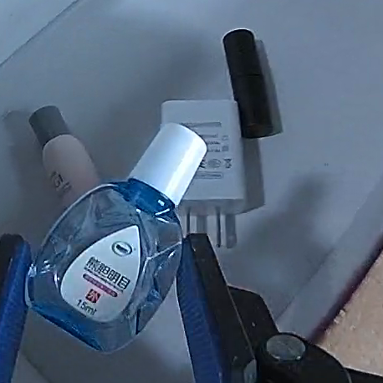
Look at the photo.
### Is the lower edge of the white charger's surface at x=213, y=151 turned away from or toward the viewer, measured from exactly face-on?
Toward

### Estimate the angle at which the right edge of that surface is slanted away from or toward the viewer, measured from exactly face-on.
5 degrees away

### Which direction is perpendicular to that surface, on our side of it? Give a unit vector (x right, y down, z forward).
[0.04, -0.33, -0.94]

